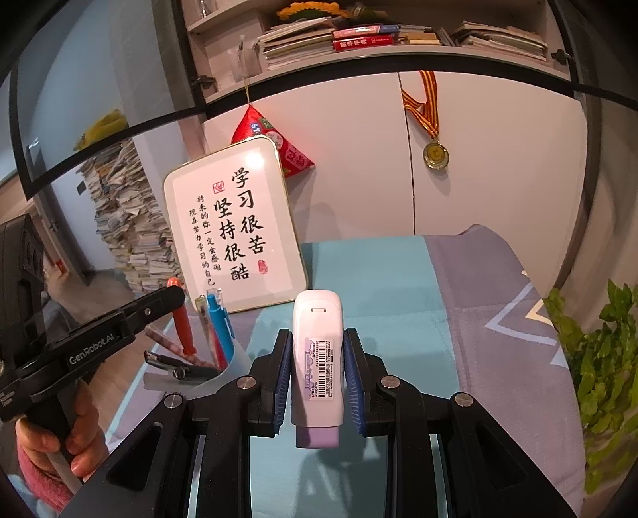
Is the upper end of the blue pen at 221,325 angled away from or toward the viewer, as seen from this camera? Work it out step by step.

Ends: upper 211,288; lower 233,362
Axis, lower to upper (right, down, forward): [-0.09, -0.95, -0.28]
Result: Toward the viewer

